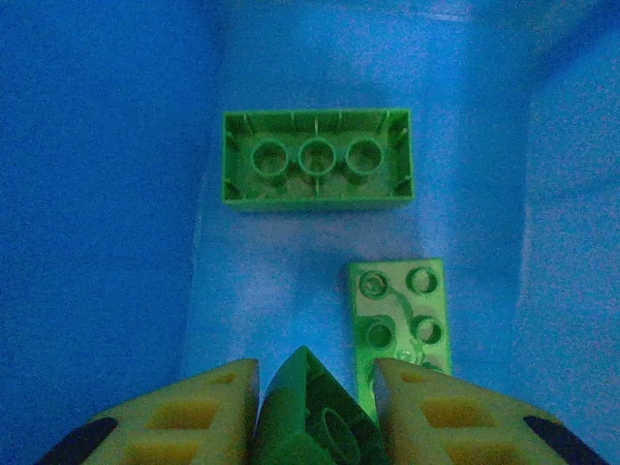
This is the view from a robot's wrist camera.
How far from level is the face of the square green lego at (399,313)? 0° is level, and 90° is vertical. 6°
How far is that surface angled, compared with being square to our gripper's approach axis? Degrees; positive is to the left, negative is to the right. -5
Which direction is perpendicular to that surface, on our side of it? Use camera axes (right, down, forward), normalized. x=0.06, y=-0.18, z=-0.98
